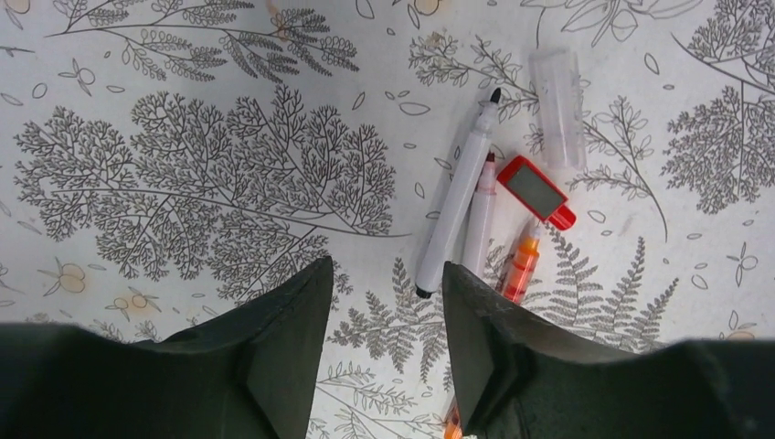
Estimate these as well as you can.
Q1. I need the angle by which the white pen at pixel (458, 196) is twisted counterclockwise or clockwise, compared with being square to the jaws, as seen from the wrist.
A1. CW by 19 degrees

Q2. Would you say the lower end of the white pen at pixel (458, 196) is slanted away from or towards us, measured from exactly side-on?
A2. away

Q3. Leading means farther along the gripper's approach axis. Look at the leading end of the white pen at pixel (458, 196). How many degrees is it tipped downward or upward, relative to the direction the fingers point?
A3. up by 60 degrees

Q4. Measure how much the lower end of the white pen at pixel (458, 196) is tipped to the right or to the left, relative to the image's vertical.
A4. left by 20 degrees

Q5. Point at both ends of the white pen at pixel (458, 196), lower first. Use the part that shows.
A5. (421, 297) and (498, 88)

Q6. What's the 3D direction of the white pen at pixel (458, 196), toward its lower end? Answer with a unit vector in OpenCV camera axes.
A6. (-0.29, 0.90, 0.32)

